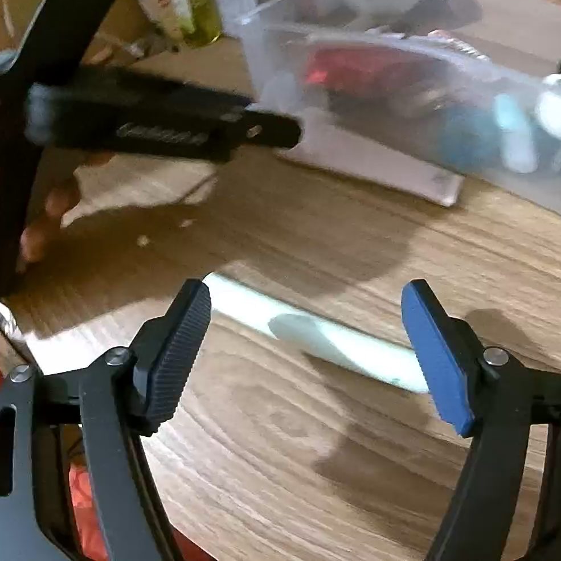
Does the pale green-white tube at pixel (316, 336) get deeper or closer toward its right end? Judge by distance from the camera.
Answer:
closer
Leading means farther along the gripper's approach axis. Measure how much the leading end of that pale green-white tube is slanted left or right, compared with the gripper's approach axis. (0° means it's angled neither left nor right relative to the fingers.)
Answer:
63 degrees left
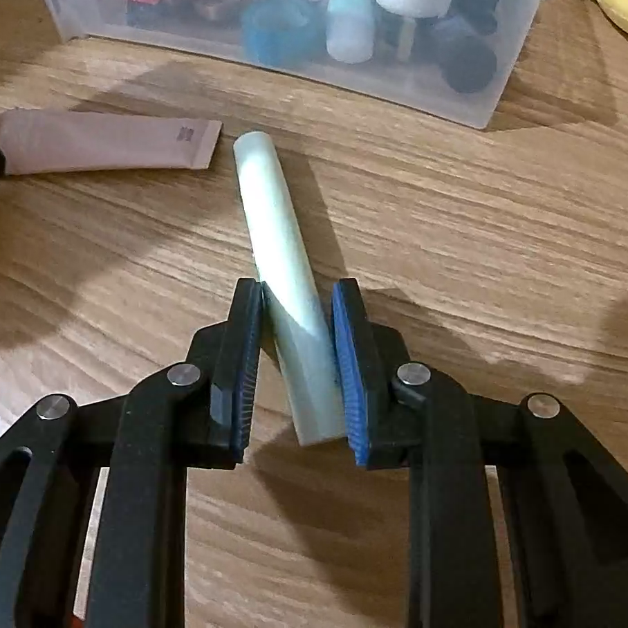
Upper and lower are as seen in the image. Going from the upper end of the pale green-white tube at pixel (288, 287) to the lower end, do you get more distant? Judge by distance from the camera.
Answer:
no
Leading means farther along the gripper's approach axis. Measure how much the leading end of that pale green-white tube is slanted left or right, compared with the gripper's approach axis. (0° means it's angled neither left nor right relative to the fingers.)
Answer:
16 degrees left
